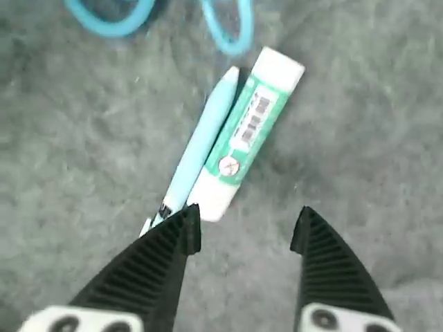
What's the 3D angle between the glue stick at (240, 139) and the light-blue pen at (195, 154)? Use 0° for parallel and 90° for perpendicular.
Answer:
0 degrees.
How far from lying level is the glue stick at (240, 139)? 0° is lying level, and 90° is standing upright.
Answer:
1 degree.
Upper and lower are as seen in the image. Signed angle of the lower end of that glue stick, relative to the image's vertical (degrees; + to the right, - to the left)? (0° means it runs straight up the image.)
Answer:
-27
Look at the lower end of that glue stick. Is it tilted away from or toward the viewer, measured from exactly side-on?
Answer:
Away.
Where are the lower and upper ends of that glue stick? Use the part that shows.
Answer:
(199, 218) and (284, 55)
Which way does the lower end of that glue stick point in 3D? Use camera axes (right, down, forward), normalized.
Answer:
x=-0.43, y=0.85, z=0.31
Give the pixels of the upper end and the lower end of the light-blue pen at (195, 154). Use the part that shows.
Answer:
(236, 67) and (153, 242)
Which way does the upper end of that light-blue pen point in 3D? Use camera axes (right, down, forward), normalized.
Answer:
x=0.43, y=-0.85, z=-0.31
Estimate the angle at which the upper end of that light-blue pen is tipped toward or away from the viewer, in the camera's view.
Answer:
Toward by 20 degrees.
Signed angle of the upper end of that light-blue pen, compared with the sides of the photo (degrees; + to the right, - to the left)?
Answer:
25
